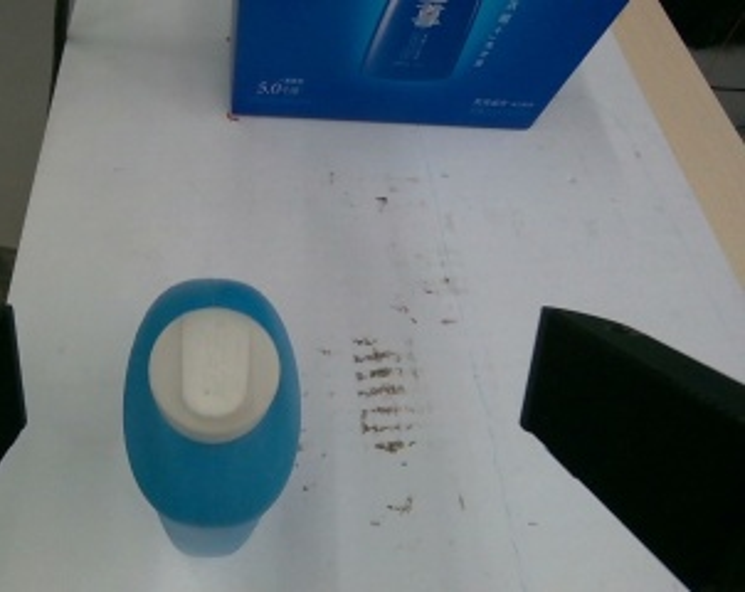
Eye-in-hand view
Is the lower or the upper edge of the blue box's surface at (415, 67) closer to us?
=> Upper.
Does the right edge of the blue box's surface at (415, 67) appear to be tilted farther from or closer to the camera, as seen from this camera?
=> Farther.
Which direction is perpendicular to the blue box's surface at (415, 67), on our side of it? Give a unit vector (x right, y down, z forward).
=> (0.10, 0.89, -0.44)
